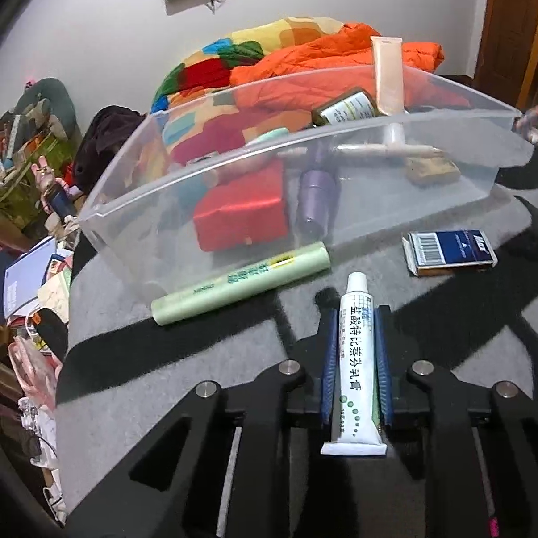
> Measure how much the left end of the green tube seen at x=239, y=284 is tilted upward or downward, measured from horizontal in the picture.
21° downward
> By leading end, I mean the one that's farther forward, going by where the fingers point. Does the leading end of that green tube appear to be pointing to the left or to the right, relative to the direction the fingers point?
to the right
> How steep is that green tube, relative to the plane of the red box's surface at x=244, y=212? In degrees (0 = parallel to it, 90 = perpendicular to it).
0°
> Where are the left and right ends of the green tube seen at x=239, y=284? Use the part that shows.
x=152, y=317 and x=327, y=251
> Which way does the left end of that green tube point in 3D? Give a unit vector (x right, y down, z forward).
[-0.94, 0.35, 0.06]
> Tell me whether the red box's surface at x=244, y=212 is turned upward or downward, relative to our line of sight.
downward
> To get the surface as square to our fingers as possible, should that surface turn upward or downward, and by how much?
turn it 33° upward
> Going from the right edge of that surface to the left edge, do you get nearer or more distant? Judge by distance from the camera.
nearer
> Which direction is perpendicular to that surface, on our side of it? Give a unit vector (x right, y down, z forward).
[0.22, 0.74, -0.64]
